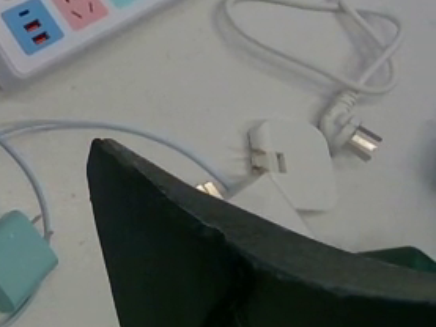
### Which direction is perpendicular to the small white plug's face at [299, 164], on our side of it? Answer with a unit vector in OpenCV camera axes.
[0.49, -0.32, -0.81]

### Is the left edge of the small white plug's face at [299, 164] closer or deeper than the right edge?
Closer.

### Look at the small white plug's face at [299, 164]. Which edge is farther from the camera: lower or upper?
Upper.

